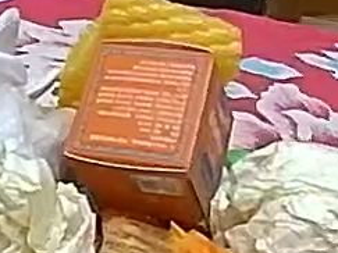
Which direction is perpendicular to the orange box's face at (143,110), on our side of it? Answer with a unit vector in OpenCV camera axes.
x=-0.19, y=-0.49, z=-0.85
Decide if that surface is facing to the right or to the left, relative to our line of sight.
To the left
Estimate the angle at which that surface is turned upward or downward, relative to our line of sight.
Upward by 31°
